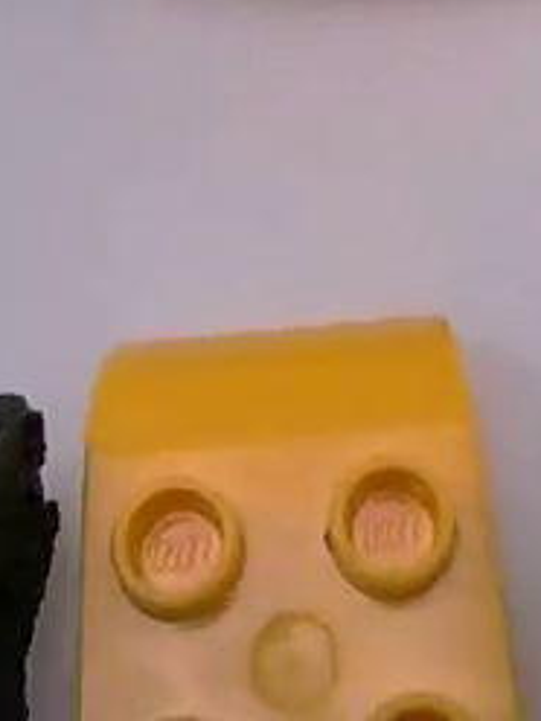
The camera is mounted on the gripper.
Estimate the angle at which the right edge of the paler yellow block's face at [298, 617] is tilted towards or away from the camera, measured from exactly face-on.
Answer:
towards the camera by 1 degree
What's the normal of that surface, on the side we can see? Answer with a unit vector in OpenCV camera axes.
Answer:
x=-0.04, y=-0.30, z=-0.95
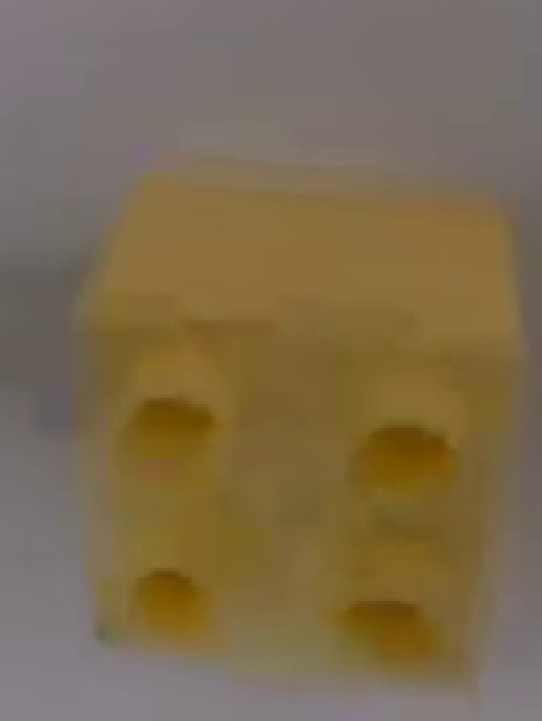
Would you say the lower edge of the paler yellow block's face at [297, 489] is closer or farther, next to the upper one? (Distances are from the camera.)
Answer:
farther
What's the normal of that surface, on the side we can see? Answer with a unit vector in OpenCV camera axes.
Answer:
x=-0.09, y=0.56, z=-0.82
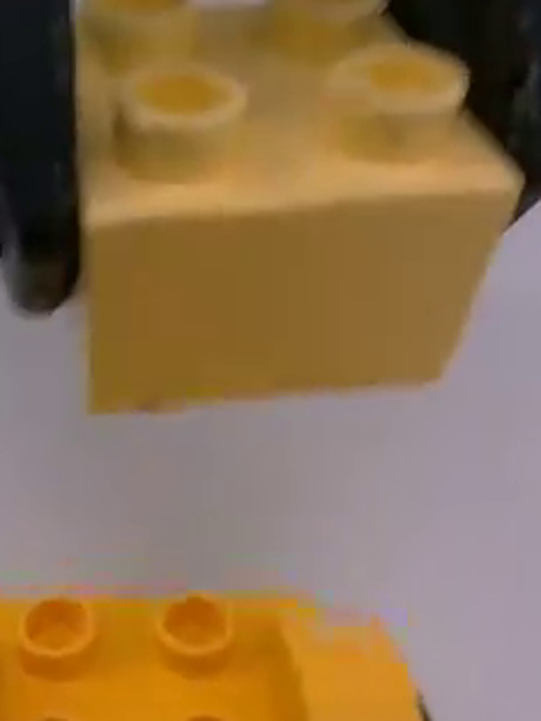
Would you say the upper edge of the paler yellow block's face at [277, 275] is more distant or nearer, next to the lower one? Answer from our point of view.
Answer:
nearer
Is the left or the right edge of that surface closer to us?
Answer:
the left edge
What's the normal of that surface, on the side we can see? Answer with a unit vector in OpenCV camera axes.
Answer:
x=0.30, y=0.53, z=-0.79
